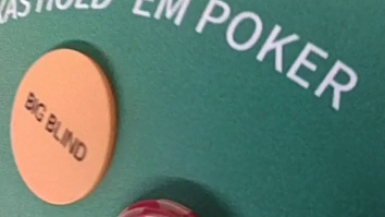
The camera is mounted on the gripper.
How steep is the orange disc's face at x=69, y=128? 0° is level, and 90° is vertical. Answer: 1°
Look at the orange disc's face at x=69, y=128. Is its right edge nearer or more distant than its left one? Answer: Nearer
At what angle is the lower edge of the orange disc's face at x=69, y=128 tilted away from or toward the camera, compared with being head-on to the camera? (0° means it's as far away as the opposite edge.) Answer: 0°
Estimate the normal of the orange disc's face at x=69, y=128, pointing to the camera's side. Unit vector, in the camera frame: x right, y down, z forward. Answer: [-0.44, -0.06, -0.90]
